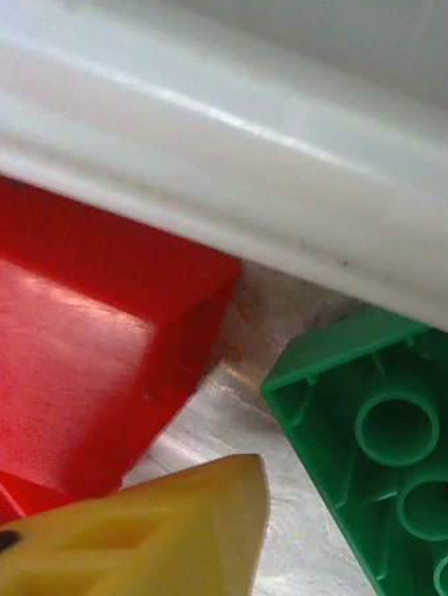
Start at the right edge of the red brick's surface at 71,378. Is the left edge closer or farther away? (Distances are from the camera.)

Farther away.

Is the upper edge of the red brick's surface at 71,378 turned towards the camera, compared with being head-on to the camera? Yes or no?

Yes.

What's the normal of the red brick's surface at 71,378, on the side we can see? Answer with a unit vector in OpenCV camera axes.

x=-0.32, y=0.32, z=-0.89

